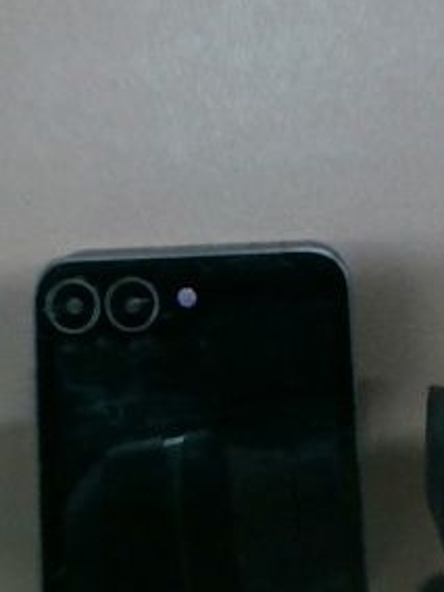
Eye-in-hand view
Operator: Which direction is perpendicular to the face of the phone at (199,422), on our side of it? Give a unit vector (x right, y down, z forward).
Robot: (0.01, 0.14, -0.99)
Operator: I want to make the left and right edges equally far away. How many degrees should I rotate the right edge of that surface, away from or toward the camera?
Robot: Turn it 1 deg away from the camera
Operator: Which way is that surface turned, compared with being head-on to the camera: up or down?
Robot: Down
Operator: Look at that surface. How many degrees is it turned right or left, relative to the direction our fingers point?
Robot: 2 deg right
